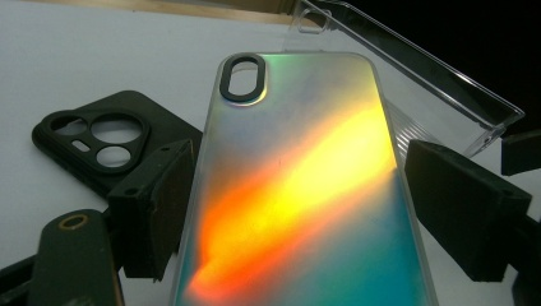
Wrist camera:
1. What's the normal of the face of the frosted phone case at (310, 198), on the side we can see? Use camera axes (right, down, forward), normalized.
x=-0.05, y=-0.52, z=-0.86
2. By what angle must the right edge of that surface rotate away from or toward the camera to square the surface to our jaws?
turn it 3 degrees away from the camera
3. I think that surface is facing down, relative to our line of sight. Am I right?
no
